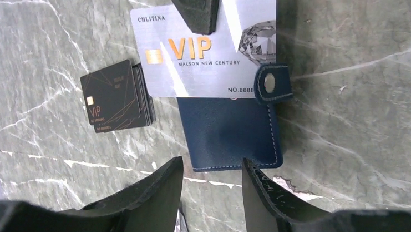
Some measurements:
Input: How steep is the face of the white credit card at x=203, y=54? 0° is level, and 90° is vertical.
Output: 15°
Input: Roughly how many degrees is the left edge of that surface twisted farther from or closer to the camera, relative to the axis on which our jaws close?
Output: 20° farther
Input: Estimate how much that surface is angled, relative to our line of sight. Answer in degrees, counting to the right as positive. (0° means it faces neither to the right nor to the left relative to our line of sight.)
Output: -25
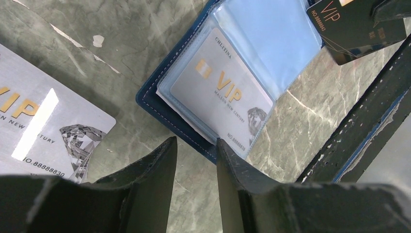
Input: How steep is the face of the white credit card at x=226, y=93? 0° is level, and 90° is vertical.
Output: 14°
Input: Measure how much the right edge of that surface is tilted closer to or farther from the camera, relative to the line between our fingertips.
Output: 35° farther
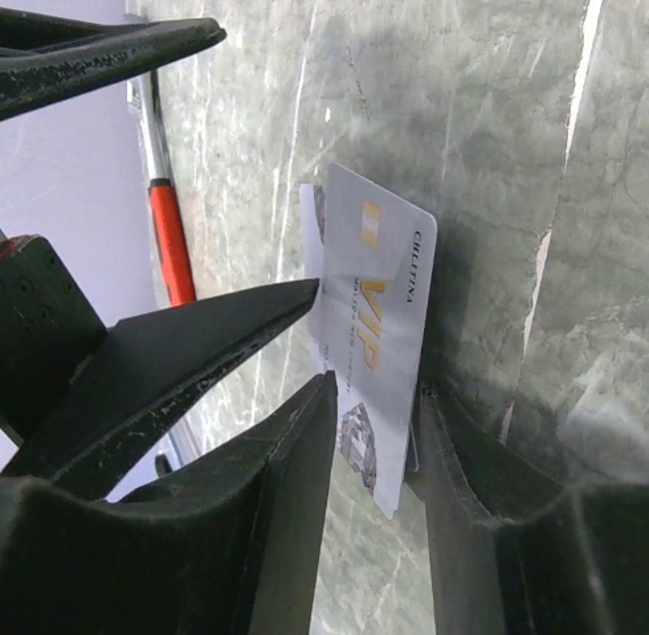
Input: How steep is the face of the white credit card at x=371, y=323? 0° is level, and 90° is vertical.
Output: 2°
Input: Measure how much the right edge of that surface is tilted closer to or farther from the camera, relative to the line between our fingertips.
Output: 56° closer
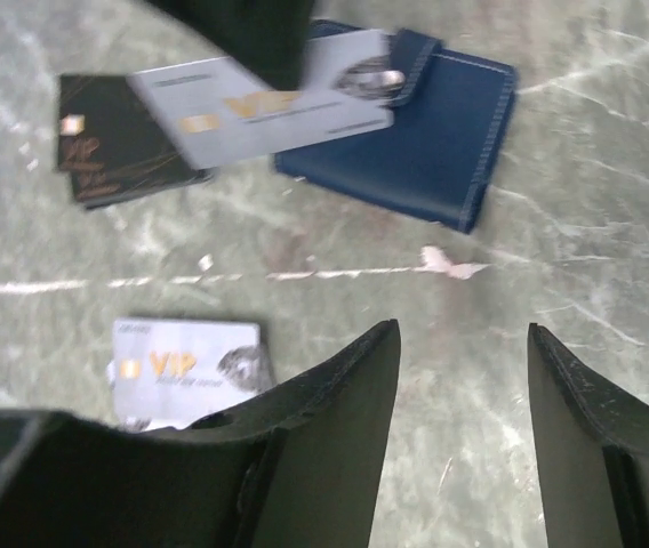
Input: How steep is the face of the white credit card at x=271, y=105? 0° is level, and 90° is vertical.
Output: 71°
